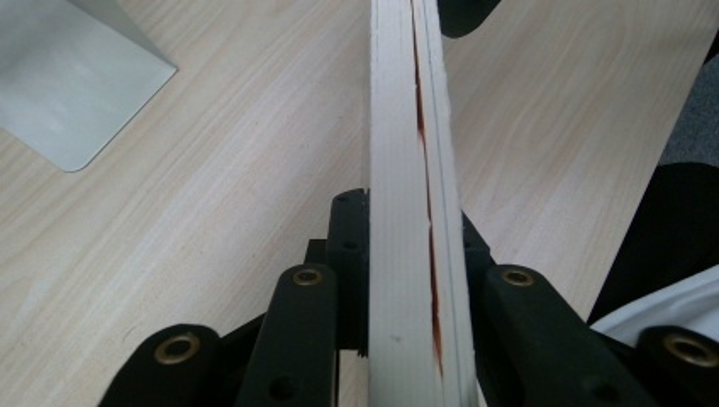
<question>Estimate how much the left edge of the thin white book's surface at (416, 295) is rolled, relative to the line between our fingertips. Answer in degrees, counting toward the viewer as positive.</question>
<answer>3</answer>
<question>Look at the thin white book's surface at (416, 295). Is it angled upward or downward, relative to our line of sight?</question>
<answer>Up.</answer>
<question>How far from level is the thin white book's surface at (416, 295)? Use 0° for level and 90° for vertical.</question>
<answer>11 degrees.</answer>
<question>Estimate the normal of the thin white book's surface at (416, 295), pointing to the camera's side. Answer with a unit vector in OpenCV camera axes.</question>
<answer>(0.05, -0.47, -0.88)</answer>
